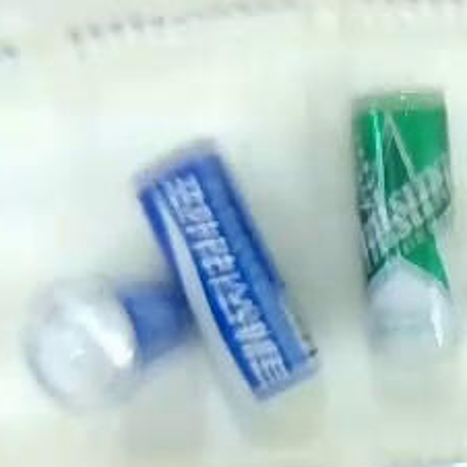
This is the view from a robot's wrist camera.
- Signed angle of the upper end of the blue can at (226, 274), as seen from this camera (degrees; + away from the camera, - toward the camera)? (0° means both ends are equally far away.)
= 7
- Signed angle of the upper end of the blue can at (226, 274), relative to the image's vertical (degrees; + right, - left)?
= -25
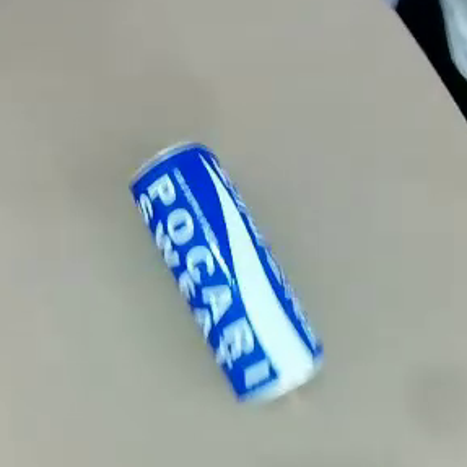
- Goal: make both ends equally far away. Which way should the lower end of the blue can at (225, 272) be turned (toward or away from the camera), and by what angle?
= turn it 7° away from the camera
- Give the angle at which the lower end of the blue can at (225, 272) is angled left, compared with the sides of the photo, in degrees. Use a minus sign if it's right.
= -29
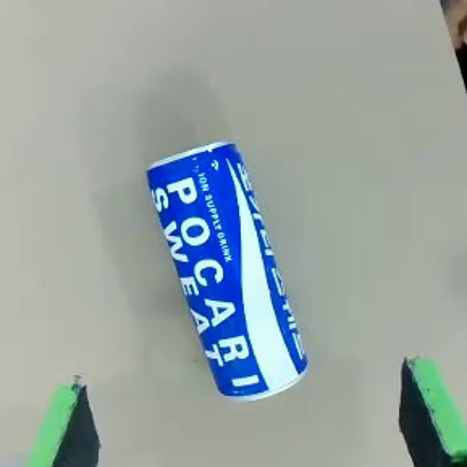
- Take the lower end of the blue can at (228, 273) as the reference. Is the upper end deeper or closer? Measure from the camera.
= closer
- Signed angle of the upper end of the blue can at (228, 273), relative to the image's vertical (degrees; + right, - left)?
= -18
